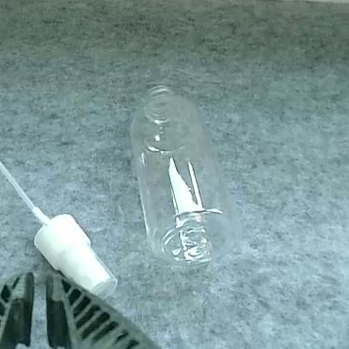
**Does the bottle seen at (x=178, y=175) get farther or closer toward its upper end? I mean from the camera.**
Farther.

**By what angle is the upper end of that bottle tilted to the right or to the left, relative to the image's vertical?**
Left by 13°.

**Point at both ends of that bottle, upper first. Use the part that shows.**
(x=158, y=86) and (x=198, y=264)

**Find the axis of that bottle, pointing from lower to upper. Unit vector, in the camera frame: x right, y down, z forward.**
(-0.16, -0.73, 0.67)

